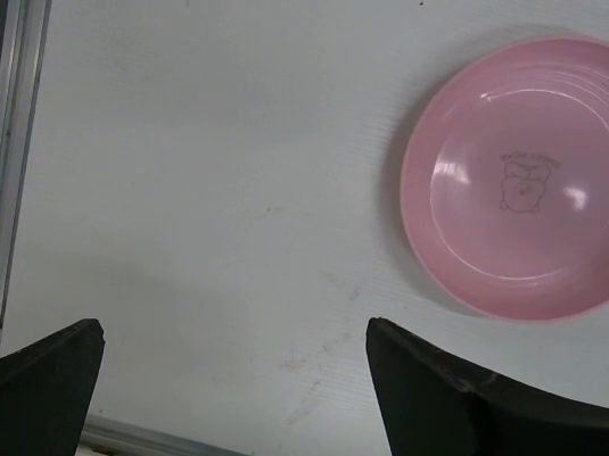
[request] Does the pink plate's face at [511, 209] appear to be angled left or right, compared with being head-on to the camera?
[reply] Right
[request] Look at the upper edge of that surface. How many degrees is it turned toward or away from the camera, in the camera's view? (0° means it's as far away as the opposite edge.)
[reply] 2 degrees toward
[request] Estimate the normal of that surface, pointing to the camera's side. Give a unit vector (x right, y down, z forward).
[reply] (0.08, 0.05, -1.00)
